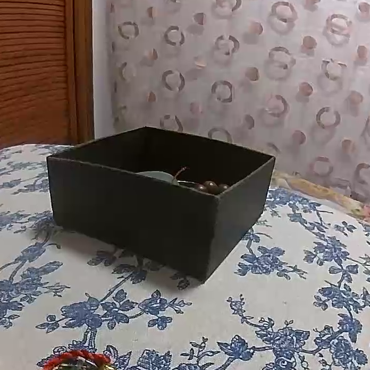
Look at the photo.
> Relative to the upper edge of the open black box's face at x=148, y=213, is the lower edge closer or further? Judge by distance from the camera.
further
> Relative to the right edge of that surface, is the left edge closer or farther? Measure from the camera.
farther
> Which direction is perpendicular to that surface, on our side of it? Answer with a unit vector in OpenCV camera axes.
(-0.46, 0.30, -0.84)
